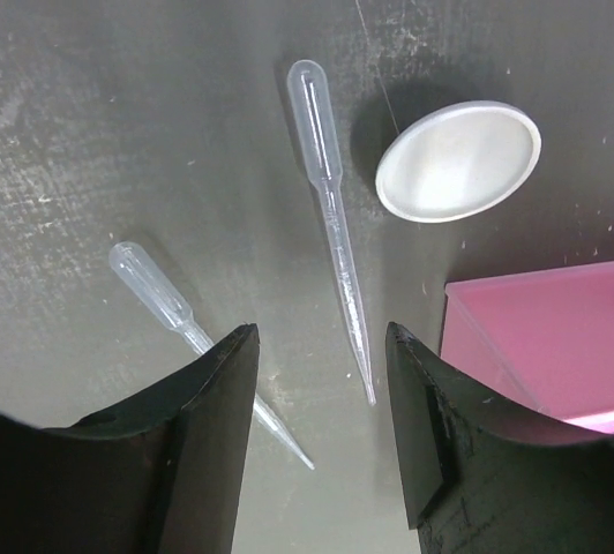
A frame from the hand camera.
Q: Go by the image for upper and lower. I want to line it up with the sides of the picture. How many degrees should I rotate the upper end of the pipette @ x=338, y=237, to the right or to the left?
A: Turn it to the right by 11°
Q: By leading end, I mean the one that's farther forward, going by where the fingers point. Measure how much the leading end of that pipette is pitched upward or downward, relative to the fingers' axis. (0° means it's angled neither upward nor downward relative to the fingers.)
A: Upward by 74°
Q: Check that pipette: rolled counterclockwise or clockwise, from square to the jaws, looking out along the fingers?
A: Counterclockwise
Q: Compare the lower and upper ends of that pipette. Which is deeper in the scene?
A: The lower end
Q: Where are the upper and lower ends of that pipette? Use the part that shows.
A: x=302, y=60 and x=372, y=404
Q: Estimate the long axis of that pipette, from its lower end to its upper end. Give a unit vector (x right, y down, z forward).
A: [-0.21, -0.81, -0.54]
